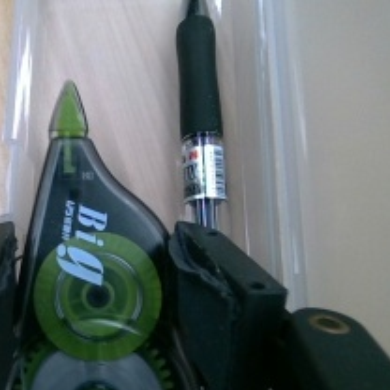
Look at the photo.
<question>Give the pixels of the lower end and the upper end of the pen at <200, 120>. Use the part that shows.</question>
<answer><207, 228> and <192, 0></answer>
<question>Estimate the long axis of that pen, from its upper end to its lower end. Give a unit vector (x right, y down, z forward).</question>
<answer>(0.07, 0.98, -0.21)</answer>
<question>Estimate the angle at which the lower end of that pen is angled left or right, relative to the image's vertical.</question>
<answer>4 degrees right</answer>
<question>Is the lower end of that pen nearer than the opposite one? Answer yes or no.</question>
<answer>Yes</answer>
